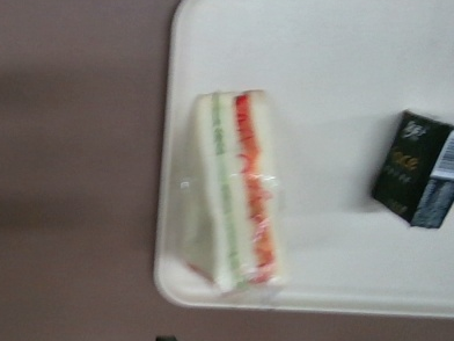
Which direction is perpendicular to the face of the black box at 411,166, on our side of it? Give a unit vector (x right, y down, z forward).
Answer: [-0.93, -0.11, -0.35]
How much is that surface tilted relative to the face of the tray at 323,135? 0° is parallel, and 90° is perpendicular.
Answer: 85 deg
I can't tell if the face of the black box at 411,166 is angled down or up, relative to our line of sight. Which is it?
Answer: up
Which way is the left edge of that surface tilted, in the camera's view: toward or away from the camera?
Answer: away from the camera
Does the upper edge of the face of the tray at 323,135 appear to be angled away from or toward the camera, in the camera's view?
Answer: toward the camera
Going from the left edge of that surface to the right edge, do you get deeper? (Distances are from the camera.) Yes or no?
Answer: yes
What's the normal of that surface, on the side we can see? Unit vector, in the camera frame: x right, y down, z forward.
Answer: [0.21, 0.31, -0.93]
